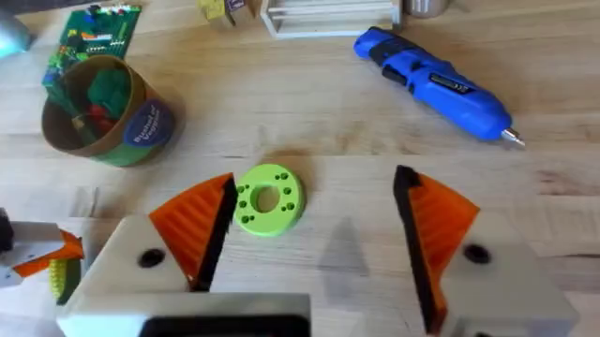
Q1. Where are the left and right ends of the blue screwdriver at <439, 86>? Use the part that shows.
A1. <362, 31> and <523, 145>

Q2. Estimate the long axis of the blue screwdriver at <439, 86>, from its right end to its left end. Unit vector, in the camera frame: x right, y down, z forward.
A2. [-0.61, -0.66, 0.43]

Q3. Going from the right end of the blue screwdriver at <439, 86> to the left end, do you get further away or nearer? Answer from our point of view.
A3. Further away.

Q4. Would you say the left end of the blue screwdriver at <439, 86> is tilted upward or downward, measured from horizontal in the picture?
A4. Upward.

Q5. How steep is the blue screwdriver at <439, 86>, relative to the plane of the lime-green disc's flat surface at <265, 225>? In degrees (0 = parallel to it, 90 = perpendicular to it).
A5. 0°.

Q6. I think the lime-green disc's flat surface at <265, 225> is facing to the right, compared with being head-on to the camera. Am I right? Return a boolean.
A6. False

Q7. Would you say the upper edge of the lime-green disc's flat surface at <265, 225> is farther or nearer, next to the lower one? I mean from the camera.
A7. Farther.

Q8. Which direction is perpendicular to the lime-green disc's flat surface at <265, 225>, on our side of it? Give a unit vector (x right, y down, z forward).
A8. [-0.26, -0.35, -0.90]

